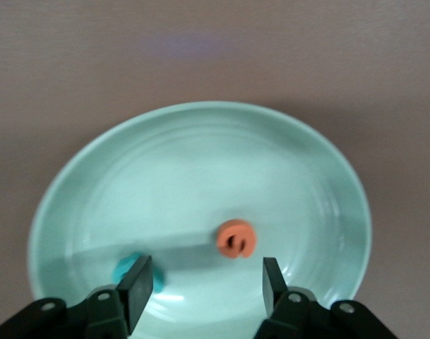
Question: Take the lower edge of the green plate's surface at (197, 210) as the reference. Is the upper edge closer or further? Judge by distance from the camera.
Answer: Closer.

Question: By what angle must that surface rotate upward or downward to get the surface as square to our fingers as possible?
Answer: Turn it 13° up.

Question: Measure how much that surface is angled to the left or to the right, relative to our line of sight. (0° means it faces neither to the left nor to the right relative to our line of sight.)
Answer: 2° right.

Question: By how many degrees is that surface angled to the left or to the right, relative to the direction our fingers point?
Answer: 7° right.

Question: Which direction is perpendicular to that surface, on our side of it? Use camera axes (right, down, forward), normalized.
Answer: (0.09, 0.32, -0.94)

